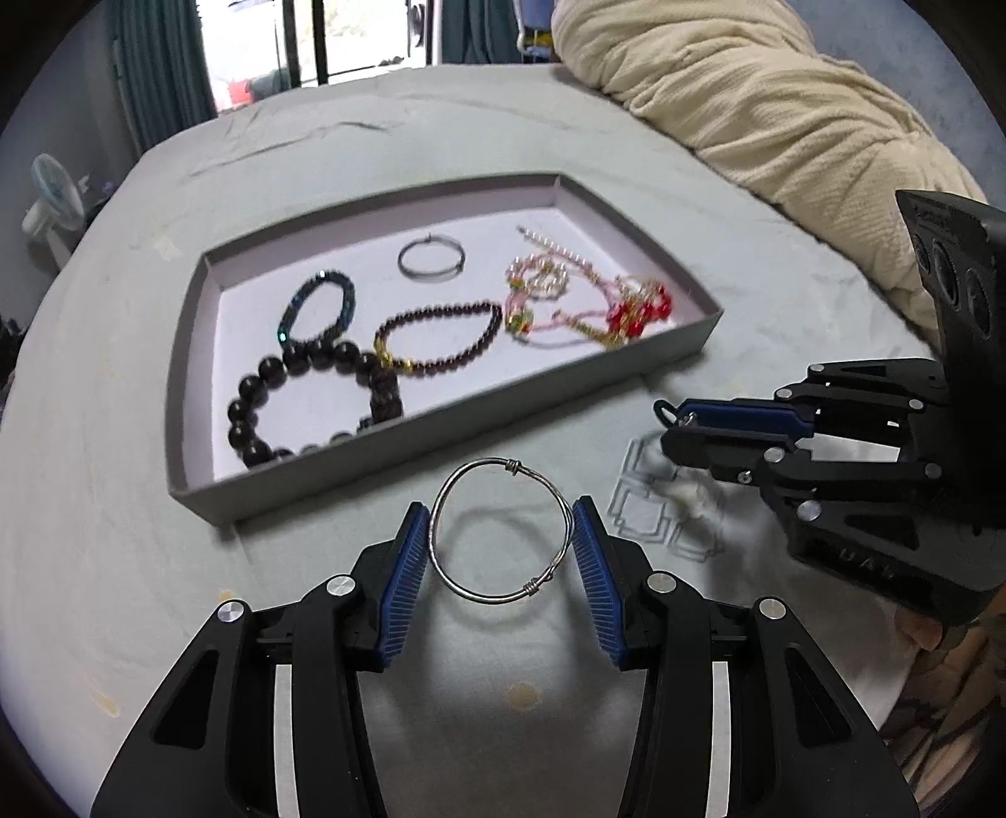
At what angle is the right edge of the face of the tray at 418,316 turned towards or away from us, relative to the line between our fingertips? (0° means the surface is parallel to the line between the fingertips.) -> away from us by 5 degrees
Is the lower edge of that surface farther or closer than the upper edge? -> closer
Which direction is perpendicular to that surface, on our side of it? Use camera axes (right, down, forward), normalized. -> [0.10, -0.55, -0.83]
